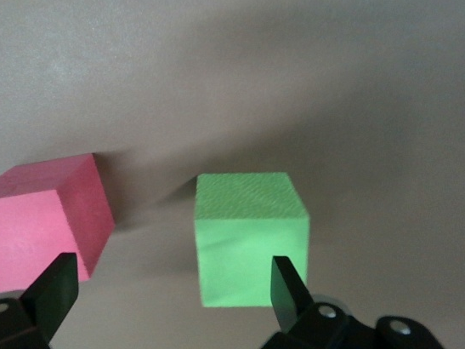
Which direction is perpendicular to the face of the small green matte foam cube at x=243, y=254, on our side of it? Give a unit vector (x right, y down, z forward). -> (0.07, 0.38, -0.92)
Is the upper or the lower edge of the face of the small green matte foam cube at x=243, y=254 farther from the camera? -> Lower
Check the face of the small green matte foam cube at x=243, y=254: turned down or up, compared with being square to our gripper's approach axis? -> Down
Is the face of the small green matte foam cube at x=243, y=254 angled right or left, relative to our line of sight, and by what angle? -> 6 degrees right
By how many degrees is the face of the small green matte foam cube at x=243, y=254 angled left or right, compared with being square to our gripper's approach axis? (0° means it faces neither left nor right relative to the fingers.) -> 2 degrees left
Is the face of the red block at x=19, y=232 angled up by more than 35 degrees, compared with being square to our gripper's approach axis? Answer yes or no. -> No
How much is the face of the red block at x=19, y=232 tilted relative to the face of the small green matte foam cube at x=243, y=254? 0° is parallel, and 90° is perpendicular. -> 1 degree
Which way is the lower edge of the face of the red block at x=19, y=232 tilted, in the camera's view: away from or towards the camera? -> Away
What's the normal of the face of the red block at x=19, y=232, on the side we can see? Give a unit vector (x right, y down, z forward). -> (0.08, 0.41, -0.91)
